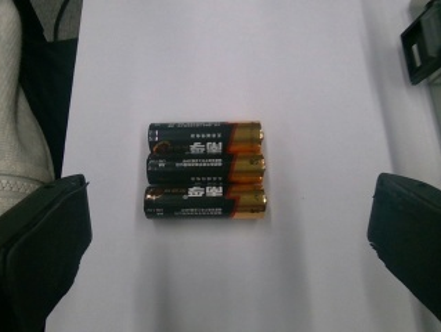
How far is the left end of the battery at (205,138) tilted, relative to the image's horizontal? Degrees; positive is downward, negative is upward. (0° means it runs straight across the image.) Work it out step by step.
Ends: left (148,139); right (263,137)
Result: 1
